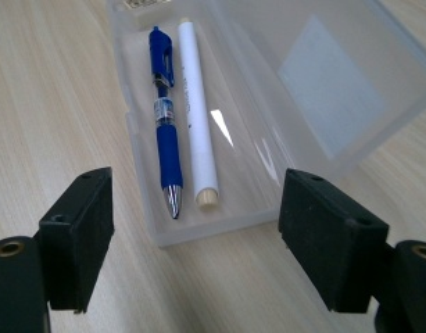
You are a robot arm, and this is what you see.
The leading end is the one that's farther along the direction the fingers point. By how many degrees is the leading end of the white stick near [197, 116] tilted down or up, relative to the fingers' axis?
43° up

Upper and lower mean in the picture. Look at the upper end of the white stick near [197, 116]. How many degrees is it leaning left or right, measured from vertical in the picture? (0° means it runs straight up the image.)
7° left

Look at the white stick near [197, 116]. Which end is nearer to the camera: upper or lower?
The lower end

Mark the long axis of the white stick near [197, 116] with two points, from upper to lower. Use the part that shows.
[184, 18] and [208, 207]

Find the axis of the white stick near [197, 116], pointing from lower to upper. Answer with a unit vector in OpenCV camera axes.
x=-0.12, y=-0.87, z=0.48

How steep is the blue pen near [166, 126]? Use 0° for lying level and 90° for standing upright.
0°

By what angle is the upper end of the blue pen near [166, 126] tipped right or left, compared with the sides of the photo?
4° left

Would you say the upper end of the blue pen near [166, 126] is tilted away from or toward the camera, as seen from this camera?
Away from the camera

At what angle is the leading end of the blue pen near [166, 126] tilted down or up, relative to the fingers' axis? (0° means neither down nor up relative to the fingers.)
43° up

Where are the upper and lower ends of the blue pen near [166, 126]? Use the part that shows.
[159, 26] and [173, 218]

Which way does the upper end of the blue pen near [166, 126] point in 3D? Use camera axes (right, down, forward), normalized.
x=-0.13, y=-0.87, z=0.48

